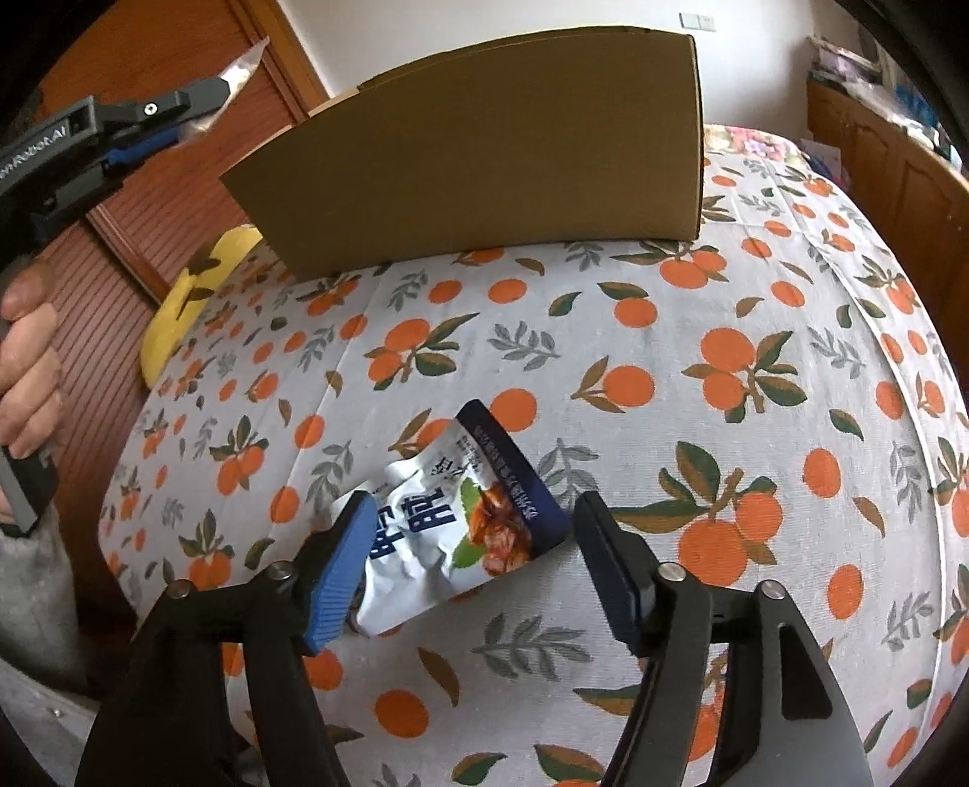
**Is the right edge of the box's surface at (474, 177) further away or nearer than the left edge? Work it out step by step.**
Normal (right, down, forward): (-0.19, 0.87, -0.46)
Result: Nearer

